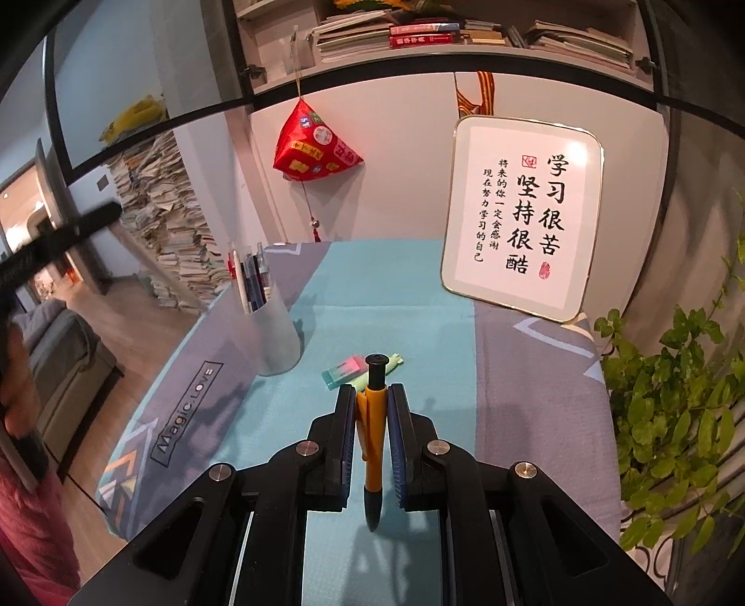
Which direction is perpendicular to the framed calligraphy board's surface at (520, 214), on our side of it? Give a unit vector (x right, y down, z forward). (-0.55, 0.23, -0.80)
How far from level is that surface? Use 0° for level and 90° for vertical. 65°
